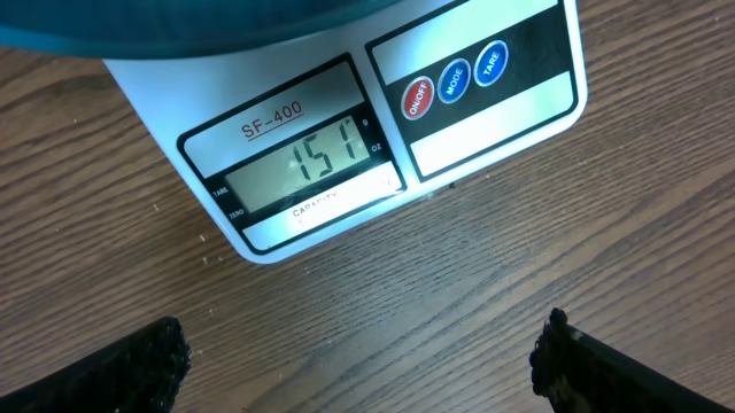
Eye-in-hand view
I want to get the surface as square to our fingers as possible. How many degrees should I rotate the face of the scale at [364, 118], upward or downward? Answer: 0°
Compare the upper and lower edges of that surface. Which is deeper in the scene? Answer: Lower
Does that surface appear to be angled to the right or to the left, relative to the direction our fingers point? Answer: Right
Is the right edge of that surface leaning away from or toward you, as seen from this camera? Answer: Away
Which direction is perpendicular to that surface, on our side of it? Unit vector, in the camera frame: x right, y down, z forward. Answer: x=0.15, y=0.44, z=-0.89
